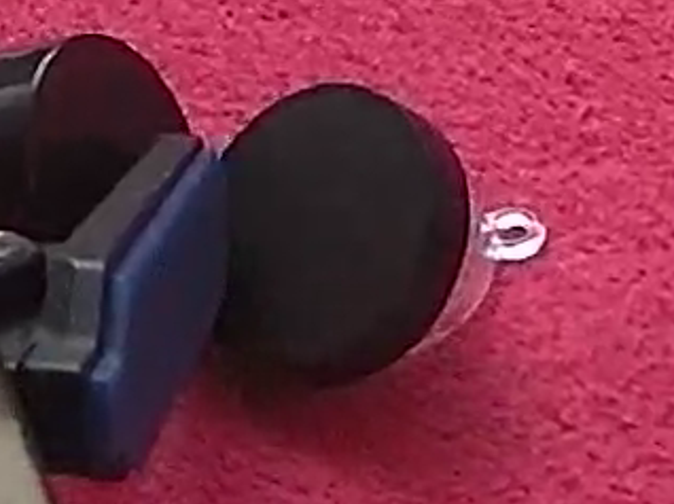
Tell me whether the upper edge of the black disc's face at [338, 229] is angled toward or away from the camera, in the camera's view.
Away.

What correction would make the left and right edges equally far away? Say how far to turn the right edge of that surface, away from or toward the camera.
Turn it away from the camera by 2 degrees.

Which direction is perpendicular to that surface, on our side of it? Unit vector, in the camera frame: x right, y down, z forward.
x=-0.04, y=-0.25, z=-0.97

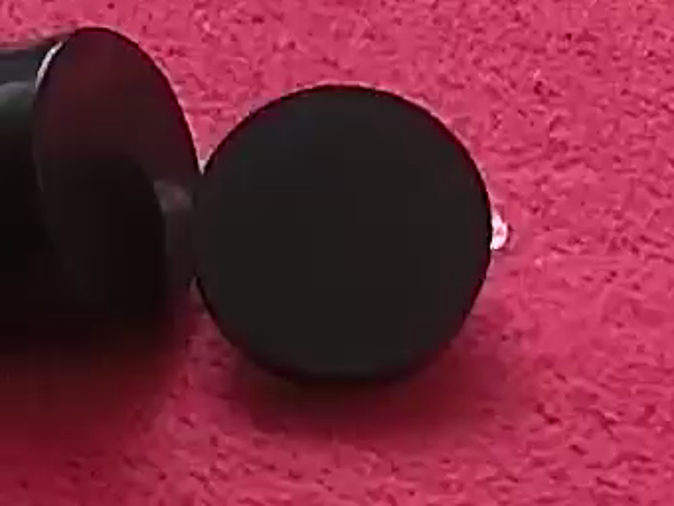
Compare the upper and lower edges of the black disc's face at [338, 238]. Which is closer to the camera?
Lower.

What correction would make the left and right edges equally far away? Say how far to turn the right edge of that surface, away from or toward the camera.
Turn it toward the camera by 7 degrees.

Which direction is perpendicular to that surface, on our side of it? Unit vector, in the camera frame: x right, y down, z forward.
x=0.11, y=-0.19, z=-0.98

